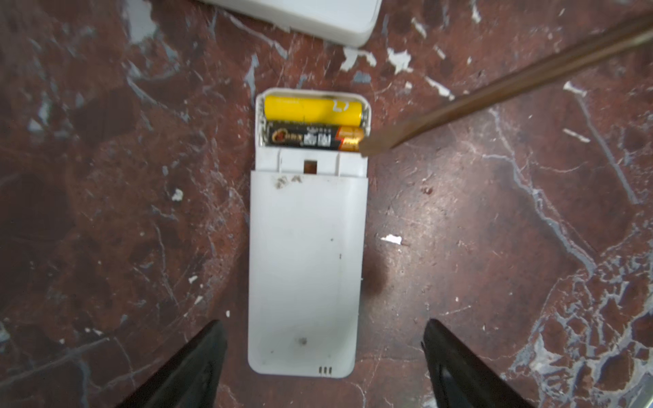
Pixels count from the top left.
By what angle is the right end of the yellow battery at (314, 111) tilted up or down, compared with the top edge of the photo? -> 4° down
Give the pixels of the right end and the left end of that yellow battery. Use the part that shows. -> (363, 114) and (264, 108)
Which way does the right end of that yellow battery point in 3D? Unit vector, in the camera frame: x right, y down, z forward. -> [1.00, 0.05, 0.02]
